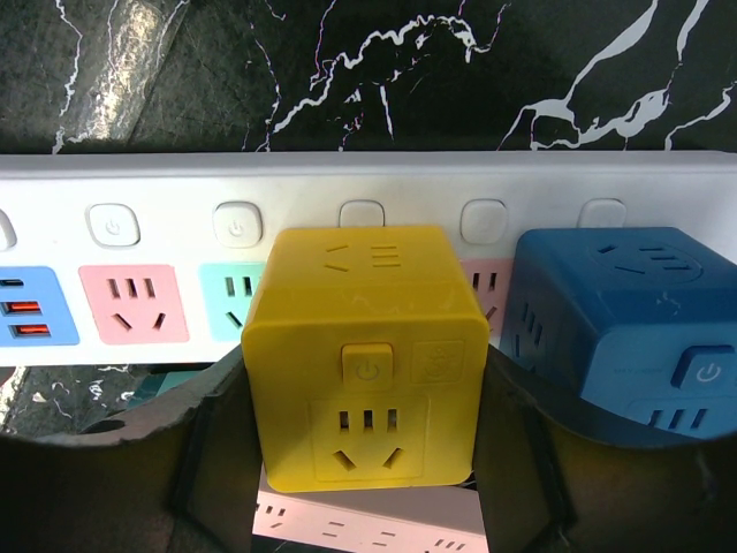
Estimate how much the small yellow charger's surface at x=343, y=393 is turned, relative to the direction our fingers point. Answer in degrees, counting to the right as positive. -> 2
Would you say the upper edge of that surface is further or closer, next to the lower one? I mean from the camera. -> closer
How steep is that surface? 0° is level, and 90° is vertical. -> 2 deg
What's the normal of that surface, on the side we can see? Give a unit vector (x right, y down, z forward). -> (0.03, 0.43, -0.90)
